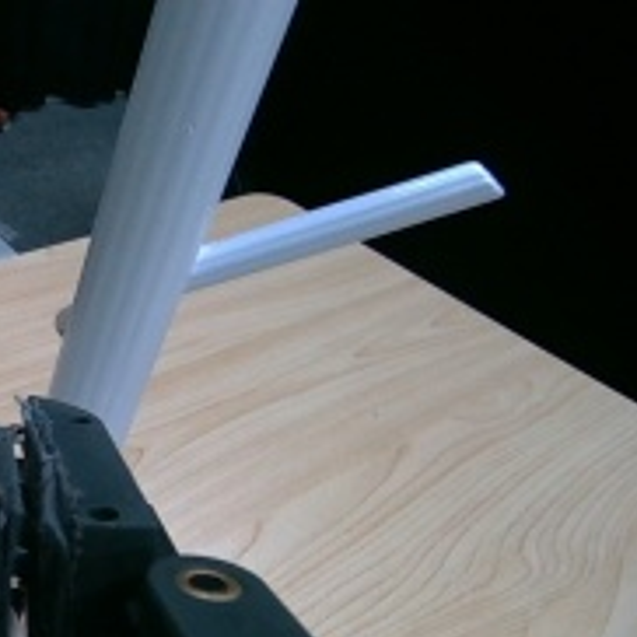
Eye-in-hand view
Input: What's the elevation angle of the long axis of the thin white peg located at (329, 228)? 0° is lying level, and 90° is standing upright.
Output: 32°
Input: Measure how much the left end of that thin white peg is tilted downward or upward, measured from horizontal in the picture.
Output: down by 18°
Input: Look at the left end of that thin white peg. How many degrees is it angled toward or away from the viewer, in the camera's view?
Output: toward by 7°
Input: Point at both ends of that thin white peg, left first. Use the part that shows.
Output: (186, 274) and (501, 174)
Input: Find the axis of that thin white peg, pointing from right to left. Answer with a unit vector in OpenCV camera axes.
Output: x=-0.96, y=0.27, z=-0.08
